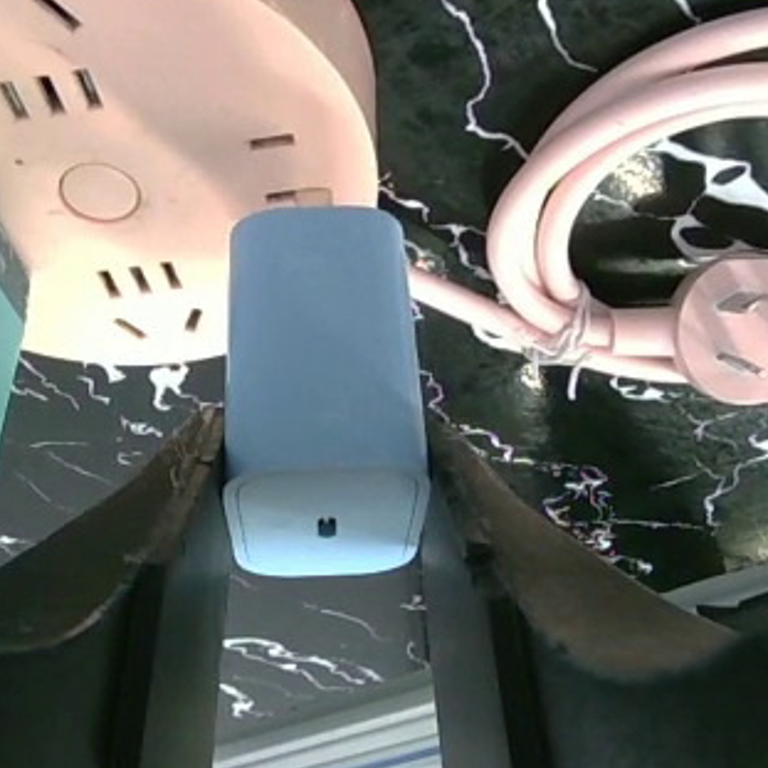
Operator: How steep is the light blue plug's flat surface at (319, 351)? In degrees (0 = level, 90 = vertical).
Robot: 81 degrees
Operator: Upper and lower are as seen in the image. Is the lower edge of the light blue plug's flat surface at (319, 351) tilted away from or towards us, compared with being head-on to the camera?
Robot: towards us
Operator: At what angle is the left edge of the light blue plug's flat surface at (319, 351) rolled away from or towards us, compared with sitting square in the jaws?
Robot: away from us by 1 degree
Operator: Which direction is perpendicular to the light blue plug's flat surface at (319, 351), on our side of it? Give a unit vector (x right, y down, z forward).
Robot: (0.02, -0.46, -0.89)
